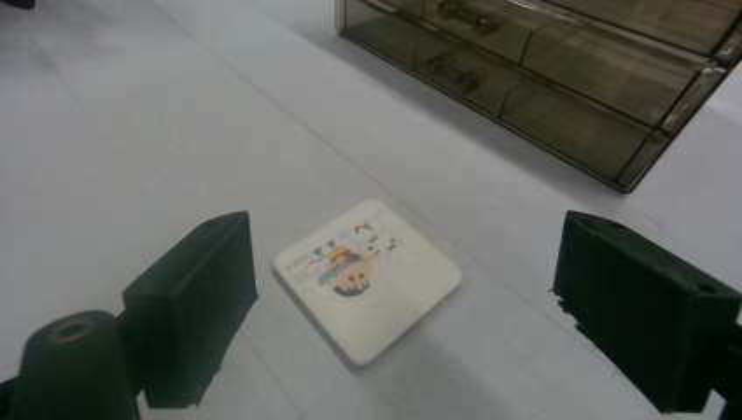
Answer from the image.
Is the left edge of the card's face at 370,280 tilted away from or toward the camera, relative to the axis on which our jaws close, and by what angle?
toward the camera by 2 degrees
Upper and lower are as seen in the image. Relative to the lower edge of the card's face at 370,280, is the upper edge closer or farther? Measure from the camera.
farther
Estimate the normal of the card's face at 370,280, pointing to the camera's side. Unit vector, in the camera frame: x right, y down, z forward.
(0.04, -0.64, -0.77)
